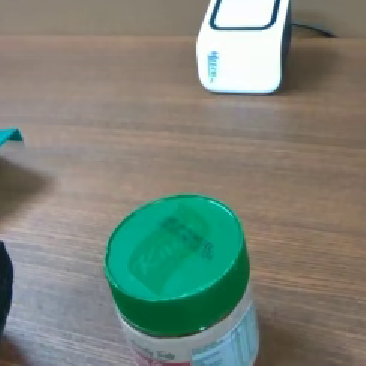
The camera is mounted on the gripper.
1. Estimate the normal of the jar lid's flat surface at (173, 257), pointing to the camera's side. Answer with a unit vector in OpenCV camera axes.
(-0.15, -0.76, -0.64)
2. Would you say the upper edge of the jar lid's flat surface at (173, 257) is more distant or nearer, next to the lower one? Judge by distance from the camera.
More distant.
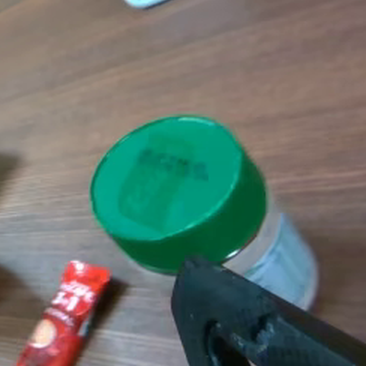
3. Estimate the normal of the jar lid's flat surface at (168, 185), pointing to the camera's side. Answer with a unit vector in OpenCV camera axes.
(-0.38, -0.58, -0.72)
